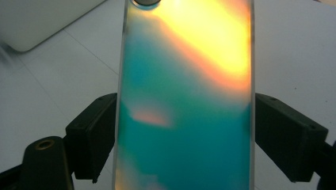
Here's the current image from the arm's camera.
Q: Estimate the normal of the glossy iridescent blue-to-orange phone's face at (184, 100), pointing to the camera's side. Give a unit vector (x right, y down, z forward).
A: (0.02, -0.08, -1.00)
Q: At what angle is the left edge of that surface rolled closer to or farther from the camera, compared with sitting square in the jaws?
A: 0 degrees
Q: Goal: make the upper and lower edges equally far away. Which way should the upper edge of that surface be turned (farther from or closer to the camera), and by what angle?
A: turn it 3 degrees closer to the camera
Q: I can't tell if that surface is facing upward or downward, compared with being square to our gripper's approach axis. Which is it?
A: up
